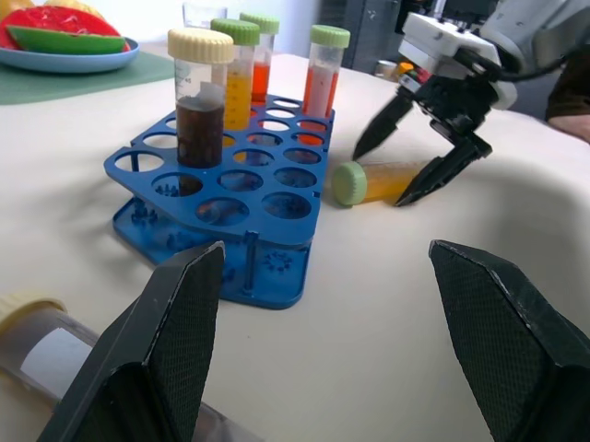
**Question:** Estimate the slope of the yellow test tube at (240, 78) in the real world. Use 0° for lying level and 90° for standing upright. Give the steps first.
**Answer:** Ends: upper (248, 21); lower (234, 130)
Axis, lower to upper (right, down, forward): (0.22, -0.75, -0.63)
Up: (0.14, -0.82, -0.56)
Result: 83 degrees.

